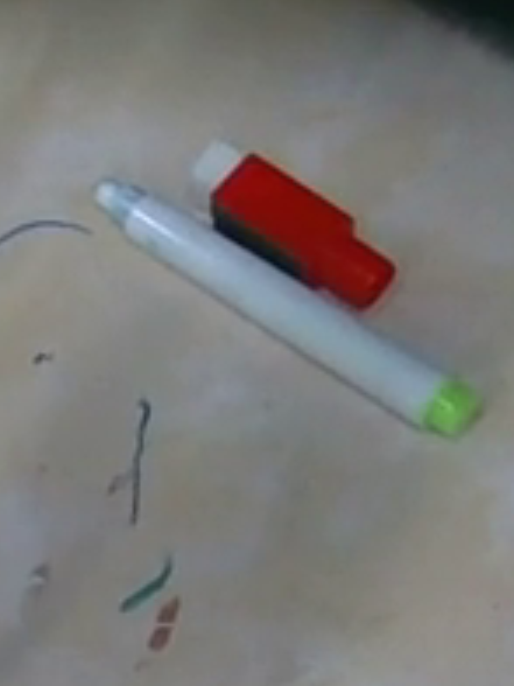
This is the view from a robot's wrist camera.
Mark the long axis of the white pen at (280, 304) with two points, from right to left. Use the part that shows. (469, 425) and (97, 188)
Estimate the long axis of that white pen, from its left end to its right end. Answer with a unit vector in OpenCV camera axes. [0.77, 0.53, -0.35]
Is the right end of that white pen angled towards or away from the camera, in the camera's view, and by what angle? towards the camera by 21 degrees
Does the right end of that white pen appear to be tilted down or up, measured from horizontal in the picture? down
